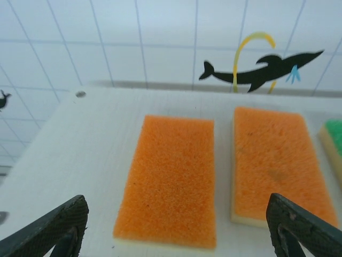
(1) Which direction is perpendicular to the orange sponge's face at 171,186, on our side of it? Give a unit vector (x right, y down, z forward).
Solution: [-0.02, -0.69, -0.72]
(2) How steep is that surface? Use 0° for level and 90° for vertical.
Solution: 1 deg
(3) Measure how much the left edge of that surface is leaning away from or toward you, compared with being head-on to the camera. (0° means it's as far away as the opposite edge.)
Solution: away from me by 1 deg
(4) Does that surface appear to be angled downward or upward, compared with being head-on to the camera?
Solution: upward
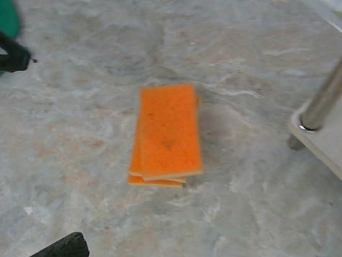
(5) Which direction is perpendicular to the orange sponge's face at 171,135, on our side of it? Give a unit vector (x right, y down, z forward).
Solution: [-0.17, -0.44, -0.88]
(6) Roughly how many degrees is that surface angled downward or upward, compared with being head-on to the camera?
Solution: upward by 25 deg
